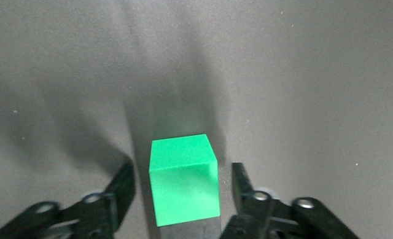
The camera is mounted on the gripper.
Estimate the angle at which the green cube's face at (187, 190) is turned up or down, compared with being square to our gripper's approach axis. down by 8°
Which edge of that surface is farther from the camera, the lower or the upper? lower
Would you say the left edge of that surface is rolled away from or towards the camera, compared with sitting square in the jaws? towards
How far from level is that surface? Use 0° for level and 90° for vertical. 3°
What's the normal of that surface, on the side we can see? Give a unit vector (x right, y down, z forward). x=0.17, y=0.32, z=-0.93
